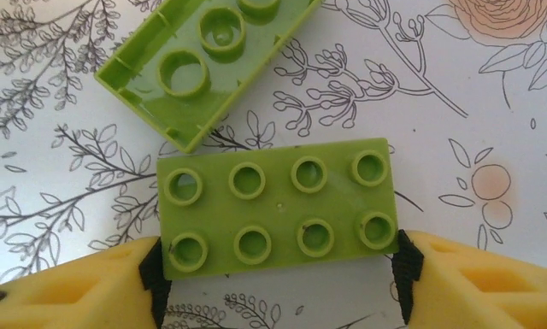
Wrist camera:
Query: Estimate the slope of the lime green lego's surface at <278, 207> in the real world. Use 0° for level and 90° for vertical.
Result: 1 degree
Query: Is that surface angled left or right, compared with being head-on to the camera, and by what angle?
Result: 4 degrees right
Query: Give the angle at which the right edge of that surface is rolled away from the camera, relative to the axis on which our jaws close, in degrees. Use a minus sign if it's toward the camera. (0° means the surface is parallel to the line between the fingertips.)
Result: 4
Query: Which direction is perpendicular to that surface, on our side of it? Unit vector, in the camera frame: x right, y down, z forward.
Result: [0.06, 0.04, -1.00]
